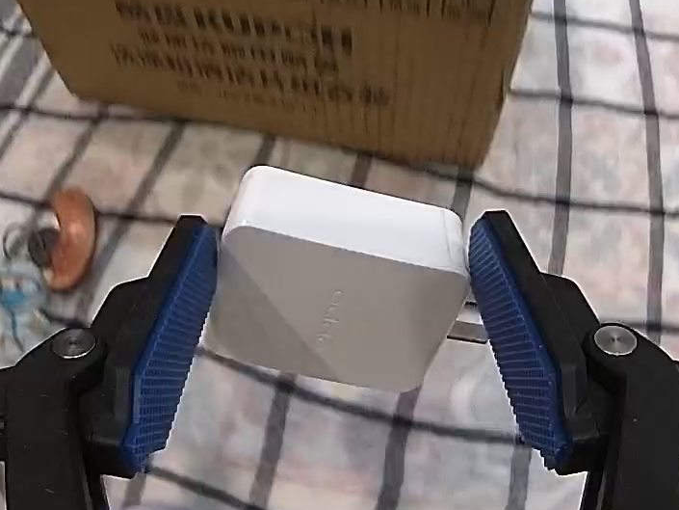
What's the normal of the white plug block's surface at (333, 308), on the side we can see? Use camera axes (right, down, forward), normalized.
x=-0.07, y=0.65, z=-0.75
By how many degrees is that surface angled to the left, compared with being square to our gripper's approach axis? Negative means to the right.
4
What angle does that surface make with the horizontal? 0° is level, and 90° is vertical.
60 deg
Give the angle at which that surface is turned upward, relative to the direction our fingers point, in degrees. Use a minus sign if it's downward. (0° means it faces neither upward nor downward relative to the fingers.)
-9
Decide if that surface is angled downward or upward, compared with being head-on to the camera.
down
